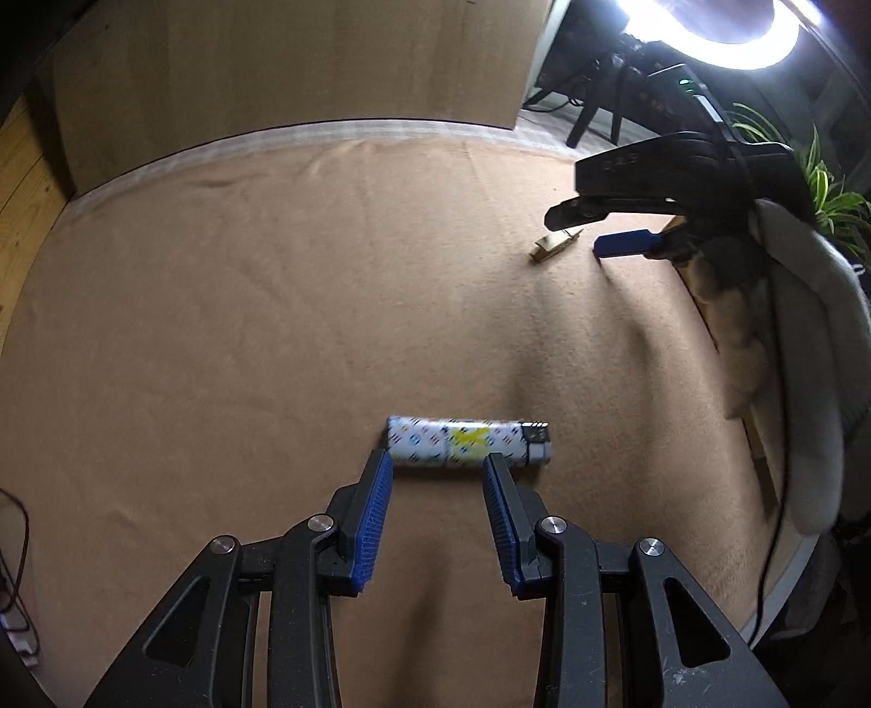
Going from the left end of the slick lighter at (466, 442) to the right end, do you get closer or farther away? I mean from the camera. farther away
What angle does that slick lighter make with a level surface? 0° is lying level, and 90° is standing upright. 1°
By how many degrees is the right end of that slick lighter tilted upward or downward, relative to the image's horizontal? 1° upward
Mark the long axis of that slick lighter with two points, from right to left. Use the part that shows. (551, 439) and (381, 442)
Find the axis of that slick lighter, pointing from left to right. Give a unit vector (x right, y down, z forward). (0.99, 0.04, 0.16)
